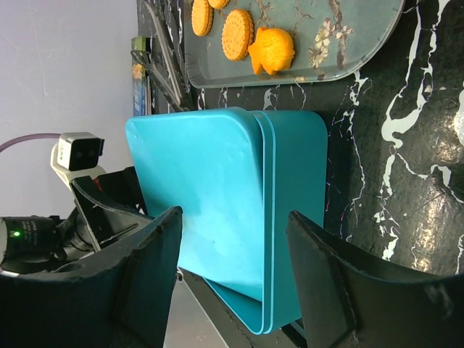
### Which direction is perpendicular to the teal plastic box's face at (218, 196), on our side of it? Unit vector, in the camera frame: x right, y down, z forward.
[-0.67, 0.36, -0.65]

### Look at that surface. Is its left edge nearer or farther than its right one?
farther

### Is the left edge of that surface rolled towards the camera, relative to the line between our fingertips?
no

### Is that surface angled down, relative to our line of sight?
yes

